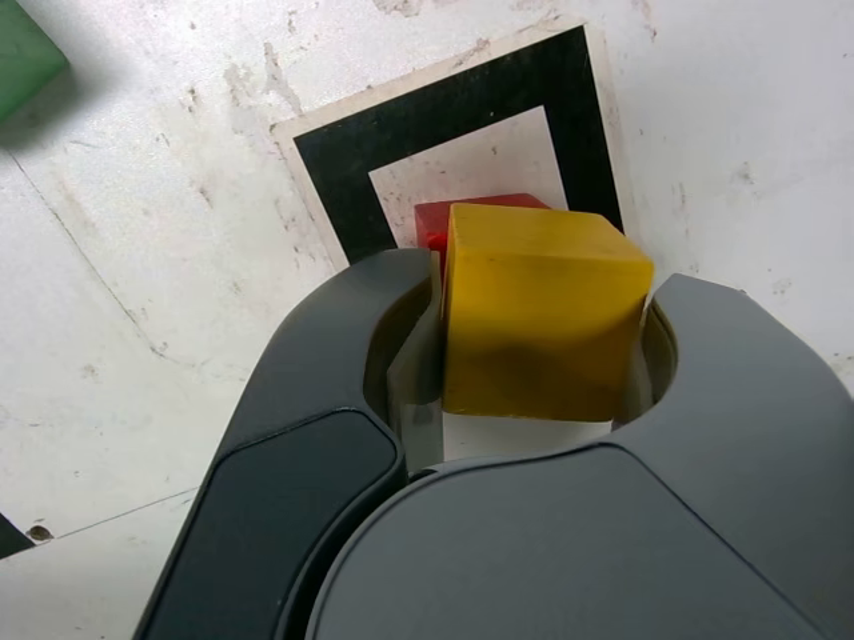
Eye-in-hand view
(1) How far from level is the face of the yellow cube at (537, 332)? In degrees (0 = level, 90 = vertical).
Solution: 10°
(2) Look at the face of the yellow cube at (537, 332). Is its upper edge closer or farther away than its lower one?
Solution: closer
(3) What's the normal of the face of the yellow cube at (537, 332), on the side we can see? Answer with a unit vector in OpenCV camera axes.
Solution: x=-0.04, y=0.34, z=-0.94
